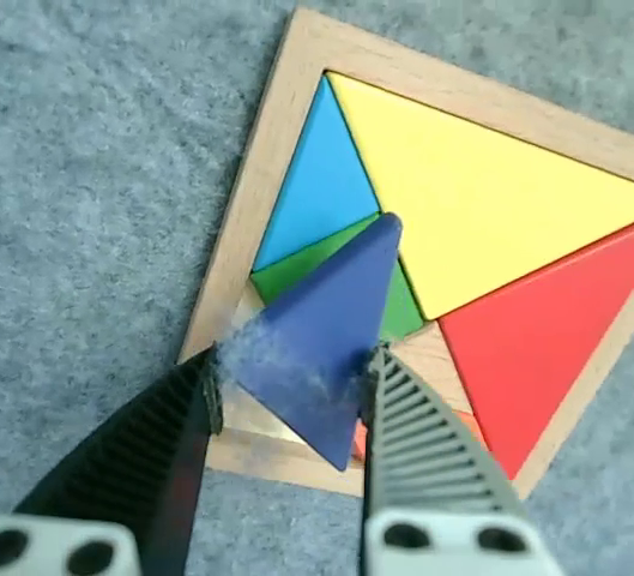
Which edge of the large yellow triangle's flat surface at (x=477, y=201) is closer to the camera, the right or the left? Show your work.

Normal (right, down, forward): (0.22, 0.34, -0.92)
Result: The left edge.

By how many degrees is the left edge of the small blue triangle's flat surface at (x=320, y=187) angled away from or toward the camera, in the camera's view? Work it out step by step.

Normal (right, down, forward): (0.18, 0.34, -0.92)
Result: Toward the camera by 11°.

